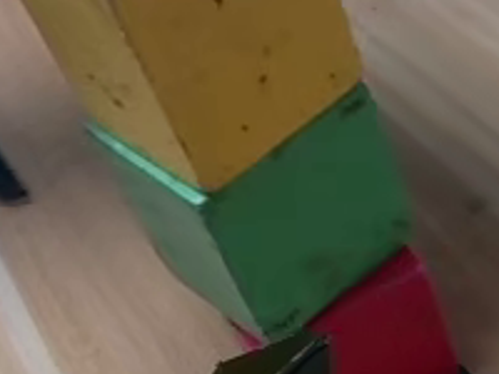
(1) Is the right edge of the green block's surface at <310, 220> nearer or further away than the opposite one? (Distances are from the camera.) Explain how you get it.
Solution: Normal (right, down, forward): x=0.52, y=0.35, z=-0.78
Result: further away
